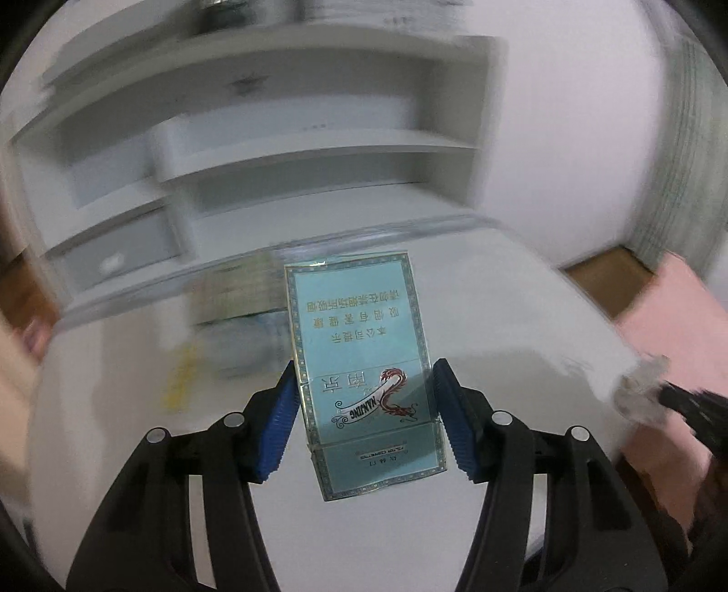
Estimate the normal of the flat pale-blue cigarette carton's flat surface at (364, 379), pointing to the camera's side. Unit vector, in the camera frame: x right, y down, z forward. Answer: x=0.15, y=-0.26, z=-0.95
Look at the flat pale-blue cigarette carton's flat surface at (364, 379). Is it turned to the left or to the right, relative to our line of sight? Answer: Right.
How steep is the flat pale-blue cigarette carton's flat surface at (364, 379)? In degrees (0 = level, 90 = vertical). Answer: 32 deg.
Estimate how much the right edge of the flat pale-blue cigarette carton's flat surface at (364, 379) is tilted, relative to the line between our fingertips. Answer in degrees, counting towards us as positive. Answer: -8
